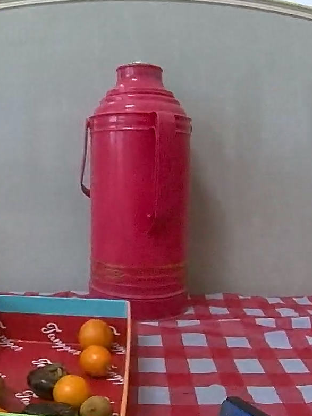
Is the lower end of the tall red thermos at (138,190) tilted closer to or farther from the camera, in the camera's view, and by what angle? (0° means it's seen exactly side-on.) farther from the camera by 3°
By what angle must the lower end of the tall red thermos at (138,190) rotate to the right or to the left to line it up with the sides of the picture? turn it to the left by 1°
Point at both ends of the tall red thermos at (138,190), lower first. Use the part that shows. (138,319) and (135,62)
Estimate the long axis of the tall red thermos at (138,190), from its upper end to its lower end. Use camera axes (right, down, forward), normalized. x=0.00, y=1.00, z=0.09
